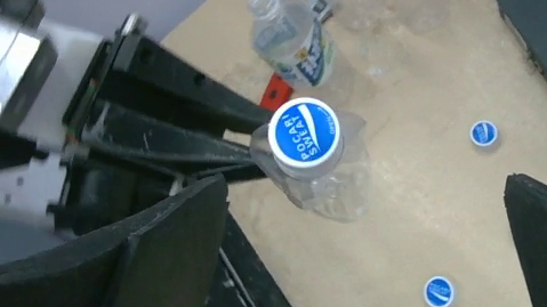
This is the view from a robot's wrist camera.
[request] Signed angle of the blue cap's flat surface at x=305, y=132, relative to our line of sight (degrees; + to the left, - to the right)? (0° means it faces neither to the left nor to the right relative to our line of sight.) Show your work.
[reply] Normal (right, down, forward): [-0.14, -0.17, -0.98]
Result: 5
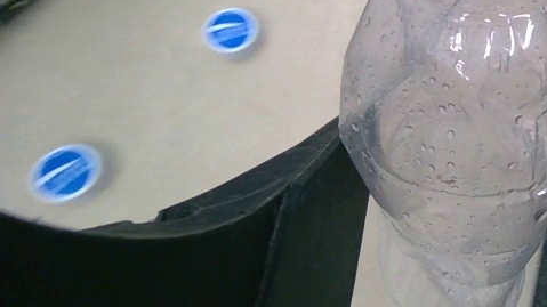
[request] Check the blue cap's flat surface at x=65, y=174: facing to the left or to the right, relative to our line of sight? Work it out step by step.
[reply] Normal (right, down, forward): [-0.13, -0.09, -0.99]
Result: left
